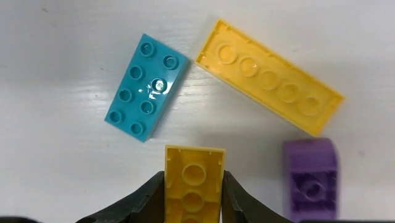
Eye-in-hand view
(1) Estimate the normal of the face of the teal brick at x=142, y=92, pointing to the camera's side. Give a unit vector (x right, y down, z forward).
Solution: x=-0.09, y=0.07, z=-0.99
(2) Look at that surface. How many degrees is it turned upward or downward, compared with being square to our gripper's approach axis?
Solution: 37 deg upward
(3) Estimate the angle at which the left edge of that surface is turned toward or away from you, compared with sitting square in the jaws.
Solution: 4 deg away from me
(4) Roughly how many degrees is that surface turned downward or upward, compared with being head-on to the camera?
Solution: 0 deg
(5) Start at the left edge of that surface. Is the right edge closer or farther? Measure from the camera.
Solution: Closer
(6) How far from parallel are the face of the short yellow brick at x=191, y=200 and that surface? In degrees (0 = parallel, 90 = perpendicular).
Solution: 7 deg
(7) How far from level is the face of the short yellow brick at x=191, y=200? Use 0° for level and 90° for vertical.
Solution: 7 deg
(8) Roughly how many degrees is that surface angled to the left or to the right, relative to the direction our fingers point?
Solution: 1 deg to the right
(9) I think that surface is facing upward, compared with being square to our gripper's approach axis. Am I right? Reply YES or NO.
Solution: YES
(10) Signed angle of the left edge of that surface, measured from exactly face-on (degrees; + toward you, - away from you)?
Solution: -2
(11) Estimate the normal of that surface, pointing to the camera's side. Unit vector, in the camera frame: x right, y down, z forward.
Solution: x=-0.01, y=-0.01, z=-1.00
